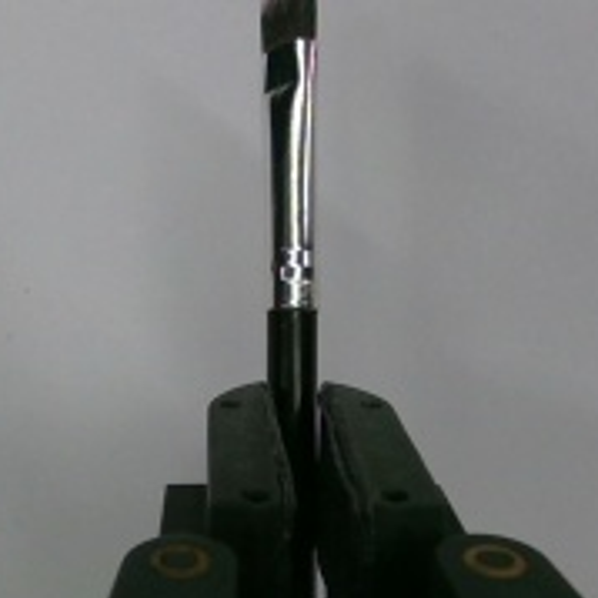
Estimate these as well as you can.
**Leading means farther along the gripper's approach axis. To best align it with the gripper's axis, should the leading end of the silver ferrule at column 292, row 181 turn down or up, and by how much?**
turn it down by 75°

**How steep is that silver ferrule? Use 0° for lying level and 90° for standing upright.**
11°

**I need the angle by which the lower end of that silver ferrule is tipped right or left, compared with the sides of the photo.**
0°

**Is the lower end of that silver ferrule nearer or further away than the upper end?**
nearer

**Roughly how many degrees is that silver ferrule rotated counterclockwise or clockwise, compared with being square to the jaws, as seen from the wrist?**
counterclockwise by 1°

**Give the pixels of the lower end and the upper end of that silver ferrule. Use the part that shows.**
column 293, row 309 and column 291, row 41

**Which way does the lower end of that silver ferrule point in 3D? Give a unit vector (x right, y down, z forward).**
(0.01, 1.00, -0.09)

